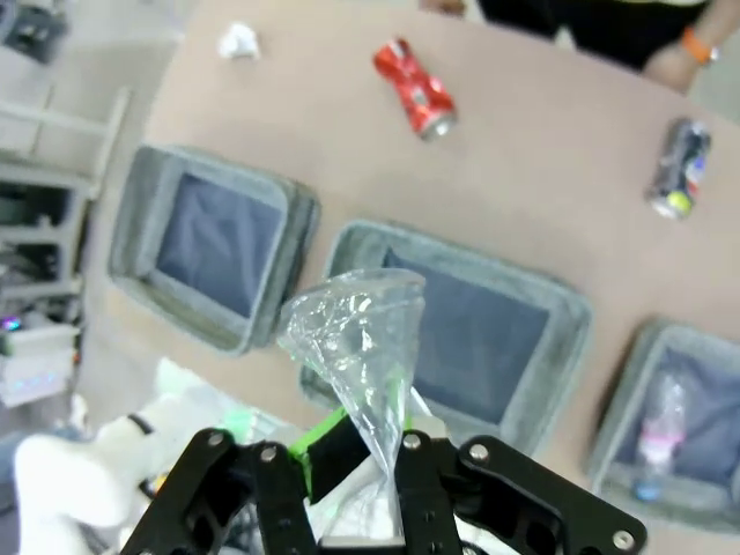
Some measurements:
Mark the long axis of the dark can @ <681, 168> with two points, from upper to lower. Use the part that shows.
<696, 120> and <664, 216>
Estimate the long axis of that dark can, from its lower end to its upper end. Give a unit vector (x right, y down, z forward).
[0.41, -0.89, -0.18]
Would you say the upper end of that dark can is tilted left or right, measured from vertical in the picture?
Right.
